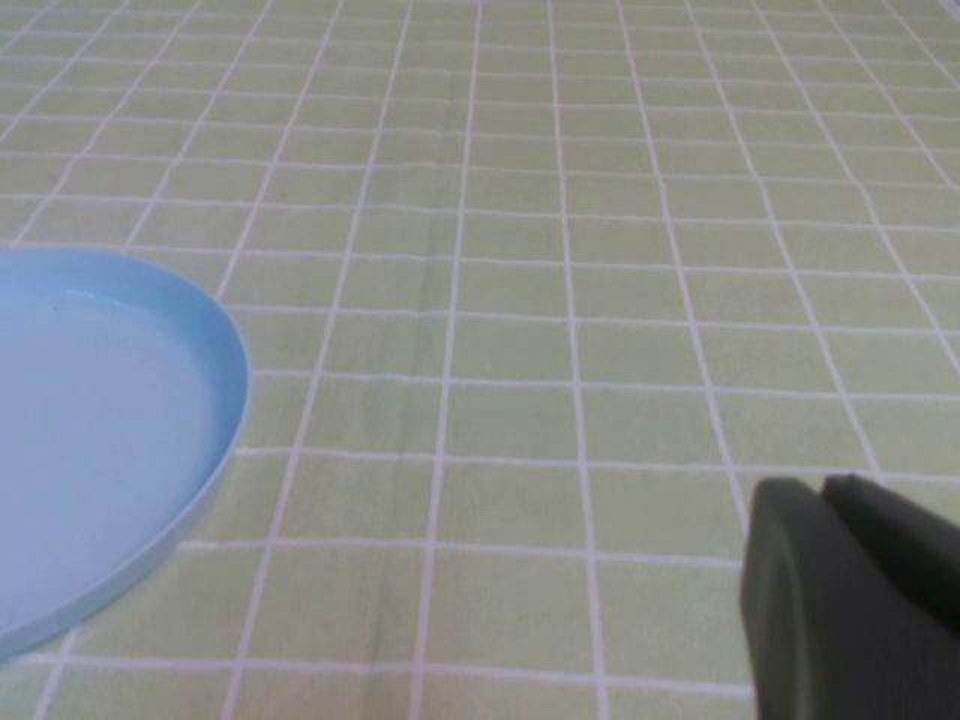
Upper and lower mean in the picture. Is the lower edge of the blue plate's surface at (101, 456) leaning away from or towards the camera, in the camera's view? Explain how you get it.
Normal (right, down, forward): (0.03, -0.76, -0.65)
Result: Towards the camera

